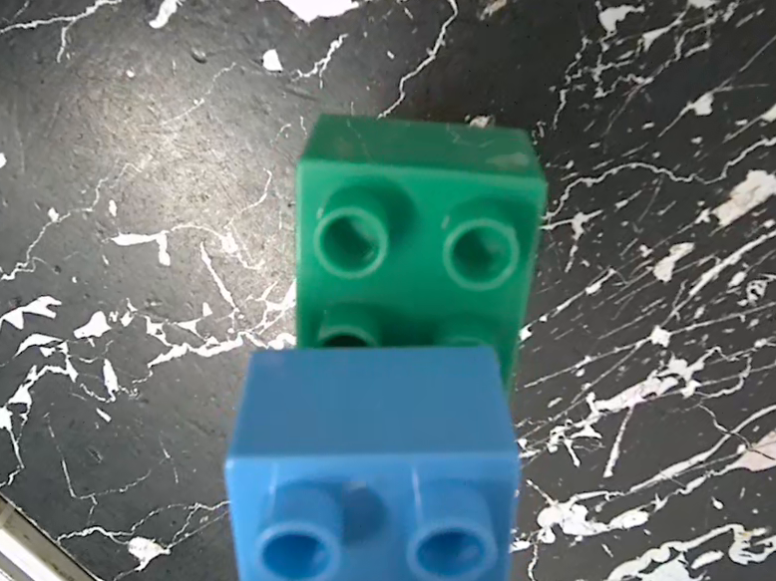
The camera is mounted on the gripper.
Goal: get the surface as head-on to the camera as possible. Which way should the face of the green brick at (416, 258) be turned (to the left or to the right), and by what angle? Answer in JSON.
{"turn": "left", "degrees": 3}
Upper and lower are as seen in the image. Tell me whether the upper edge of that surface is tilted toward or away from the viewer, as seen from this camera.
toward
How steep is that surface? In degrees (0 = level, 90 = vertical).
4°
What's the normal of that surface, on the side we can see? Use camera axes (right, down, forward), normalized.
(0.01, 0.44, -0.90)
